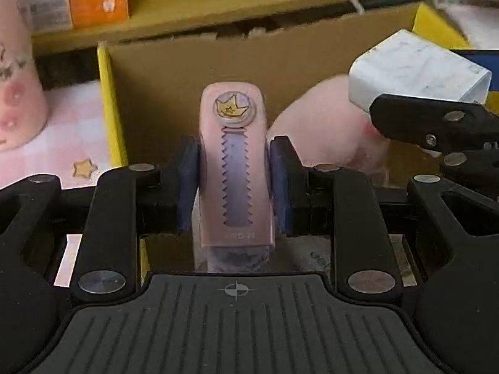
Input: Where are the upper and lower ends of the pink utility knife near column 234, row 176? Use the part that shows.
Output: column 227, row 81 and column 240, row 271
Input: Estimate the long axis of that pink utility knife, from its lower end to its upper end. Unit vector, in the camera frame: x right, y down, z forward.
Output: [-0.08, -0.99, 0.09]
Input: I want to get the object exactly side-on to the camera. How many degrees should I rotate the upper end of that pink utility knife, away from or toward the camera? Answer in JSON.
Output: {"turn": "toward", "degrees": 7}
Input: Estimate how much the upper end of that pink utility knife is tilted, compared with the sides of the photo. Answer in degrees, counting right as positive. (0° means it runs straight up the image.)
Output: -4
